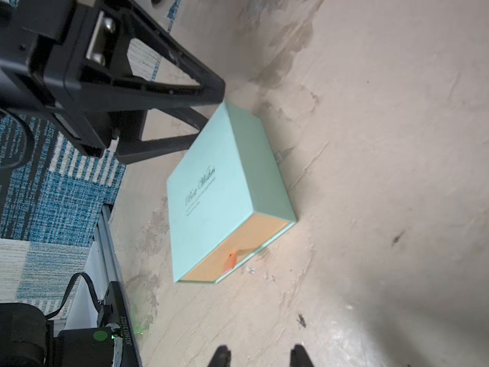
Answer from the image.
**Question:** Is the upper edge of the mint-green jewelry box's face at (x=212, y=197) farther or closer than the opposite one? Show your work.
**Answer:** Normal (right, down, forward): (-0.74, -0.25, -0.62)
Result: farther

